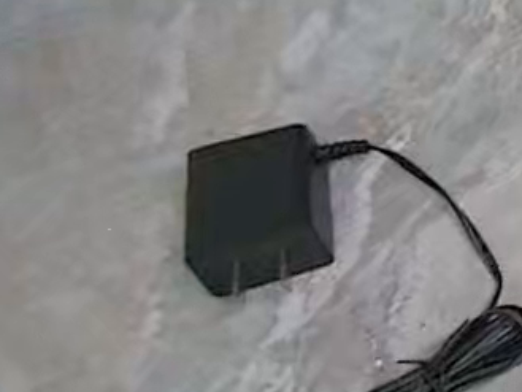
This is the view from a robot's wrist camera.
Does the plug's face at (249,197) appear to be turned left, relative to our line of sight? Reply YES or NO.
YES
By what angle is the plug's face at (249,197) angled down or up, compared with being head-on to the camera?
Up by 39 deg.
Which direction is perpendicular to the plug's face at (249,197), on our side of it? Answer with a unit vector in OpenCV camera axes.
x=-0.37, y=-0.58, z=-0.72
